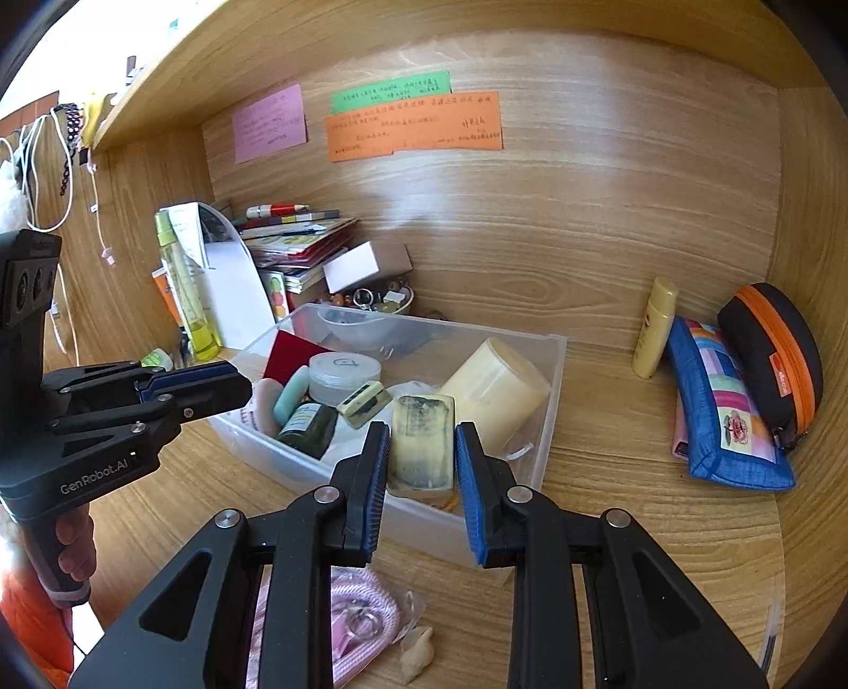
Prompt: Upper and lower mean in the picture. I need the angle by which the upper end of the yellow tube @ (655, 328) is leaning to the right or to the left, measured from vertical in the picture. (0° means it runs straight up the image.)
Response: 15° right

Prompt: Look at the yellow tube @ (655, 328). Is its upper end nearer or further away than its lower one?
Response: nearer

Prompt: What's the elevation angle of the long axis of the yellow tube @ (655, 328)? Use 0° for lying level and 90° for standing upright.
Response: 88°

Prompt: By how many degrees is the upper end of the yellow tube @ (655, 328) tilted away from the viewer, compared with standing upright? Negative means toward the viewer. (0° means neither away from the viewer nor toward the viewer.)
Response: 0

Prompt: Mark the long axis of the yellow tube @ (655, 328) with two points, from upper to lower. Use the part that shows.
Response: (666, 277) and (640, 378)

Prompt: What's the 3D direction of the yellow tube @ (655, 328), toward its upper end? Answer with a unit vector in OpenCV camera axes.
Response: [-0.11, -0.84, -0.54]

